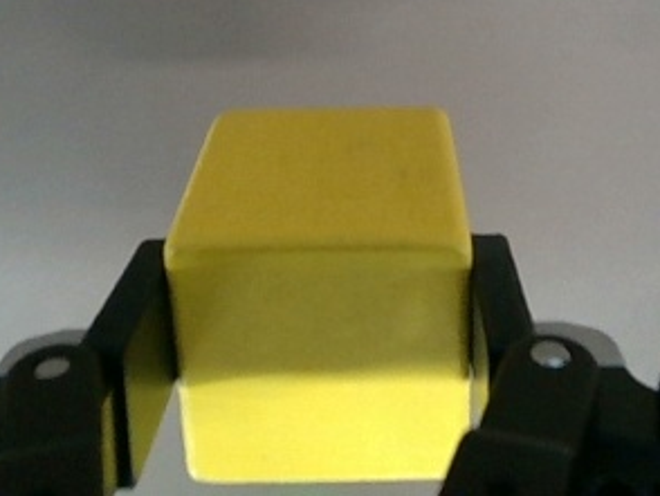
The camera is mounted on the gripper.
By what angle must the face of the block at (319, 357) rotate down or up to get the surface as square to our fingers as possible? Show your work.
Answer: Normal (right, down, forward): x=-0.08, y=0.53, z=-0.85
Fingers: x=0.04, y=-0.42, z=0.91
Result: Turn it up by 7 deg.
